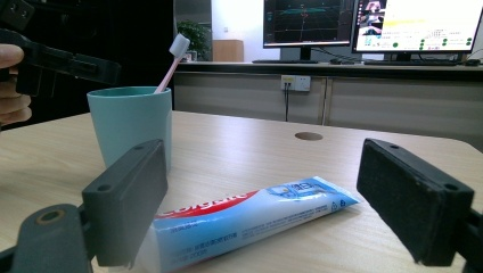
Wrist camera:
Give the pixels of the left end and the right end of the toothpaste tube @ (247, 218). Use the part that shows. (137, 254) and (350, 183)
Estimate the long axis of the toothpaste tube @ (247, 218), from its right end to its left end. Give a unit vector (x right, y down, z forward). [-0.83, 0.10, -0.54]
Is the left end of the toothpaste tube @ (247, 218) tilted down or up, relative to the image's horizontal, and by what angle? 18° down
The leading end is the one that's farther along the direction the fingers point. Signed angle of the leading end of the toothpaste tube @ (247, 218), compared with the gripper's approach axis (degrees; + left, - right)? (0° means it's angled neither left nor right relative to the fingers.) -57
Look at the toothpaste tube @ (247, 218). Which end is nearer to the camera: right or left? left
